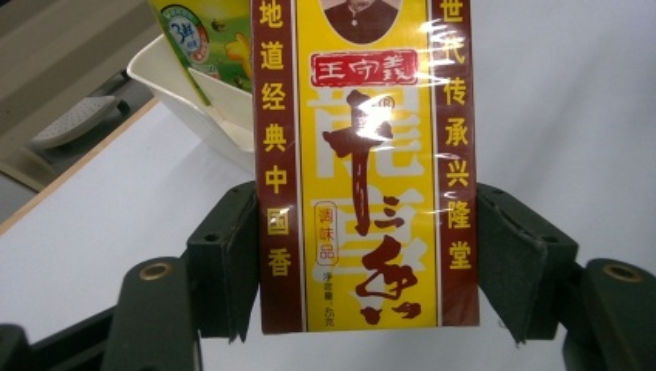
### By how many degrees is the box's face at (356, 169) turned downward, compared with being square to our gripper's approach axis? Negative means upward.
-14

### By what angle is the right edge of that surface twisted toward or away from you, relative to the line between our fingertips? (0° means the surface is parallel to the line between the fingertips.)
0°.

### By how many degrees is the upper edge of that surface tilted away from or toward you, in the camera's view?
Toward by 1°.

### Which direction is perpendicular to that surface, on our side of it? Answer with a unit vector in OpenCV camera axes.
[0.01, 0.06, -1.00]

